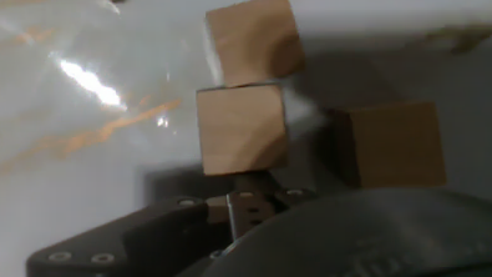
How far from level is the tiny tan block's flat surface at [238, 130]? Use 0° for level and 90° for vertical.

9°

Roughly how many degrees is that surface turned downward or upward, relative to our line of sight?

1° up

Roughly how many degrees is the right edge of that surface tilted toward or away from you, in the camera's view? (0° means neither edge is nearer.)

0°

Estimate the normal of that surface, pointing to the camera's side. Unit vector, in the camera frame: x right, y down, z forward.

(0.01, 0.00, -1.00)

